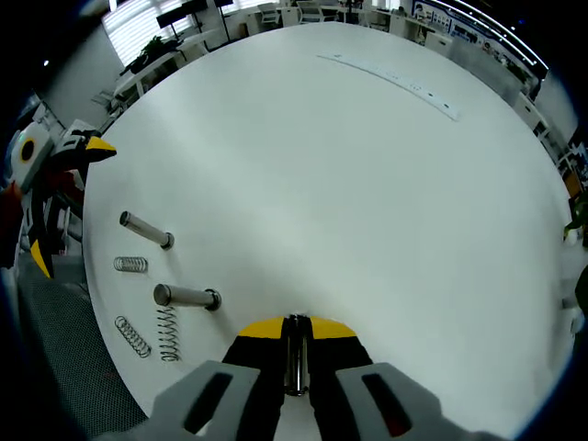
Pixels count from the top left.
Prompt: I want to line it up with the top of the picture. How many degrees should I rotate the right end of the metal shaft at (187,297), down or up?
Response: Turn it 6° up.

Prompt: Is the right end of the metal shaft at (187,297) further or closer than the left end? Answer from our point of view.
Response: Further.

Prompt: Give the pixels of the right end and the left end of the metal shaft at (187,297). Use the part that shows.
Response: (220,300) and (153,293)

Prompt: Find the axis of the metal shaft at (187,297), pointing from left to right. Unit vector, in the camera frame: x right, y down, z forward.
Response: (0.10, 0.39, 0.91)

